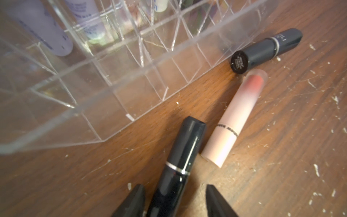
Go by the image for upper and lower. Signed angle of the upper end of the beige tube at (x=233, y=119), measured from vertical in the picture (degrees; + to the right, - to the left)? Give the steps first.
Ends: upper (x=260, y=69); lower (x=210, y=162)
Result: 28
